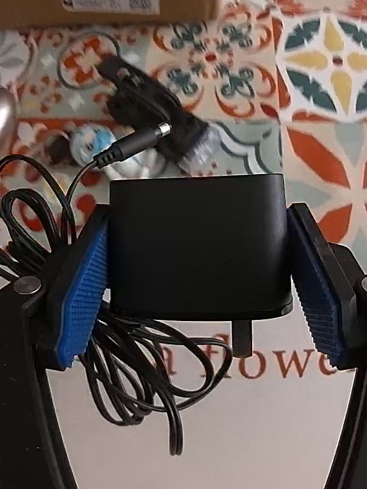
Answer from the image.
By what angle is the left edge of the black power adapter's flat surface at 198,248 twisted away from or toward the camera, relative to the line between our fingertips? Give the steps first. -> Normal (right, down, forward): [-0.10, -0.04, -0.99]
Line between the fingertips: [1.00, 0.01, -0.04]
Result: away by 4 degrees
